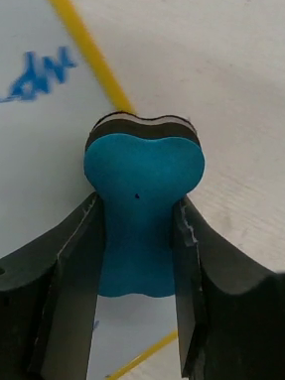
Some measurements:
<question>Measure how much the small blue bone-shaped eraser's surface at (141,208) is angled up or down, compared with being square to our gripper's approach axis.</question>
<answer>22 degrees up.</answer>
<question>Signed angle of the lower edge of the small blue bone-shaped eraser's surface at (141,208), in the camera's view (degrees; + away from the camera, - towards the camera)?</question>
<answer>36</answer>
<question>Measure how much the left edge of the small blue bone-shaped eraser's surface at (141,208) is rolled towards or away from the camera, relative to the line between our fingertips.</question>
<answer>2 degrees towards the camera.</answer>
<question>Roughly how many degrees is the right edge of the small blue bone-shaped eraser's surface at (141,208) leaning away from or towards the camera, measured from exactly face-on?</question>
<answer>0 degrees.</answer>
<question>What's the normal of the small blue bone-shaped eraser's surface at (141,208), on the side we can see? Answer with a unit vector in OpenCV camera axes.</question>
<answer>(0.01, 0.54, -0.84)</answer>
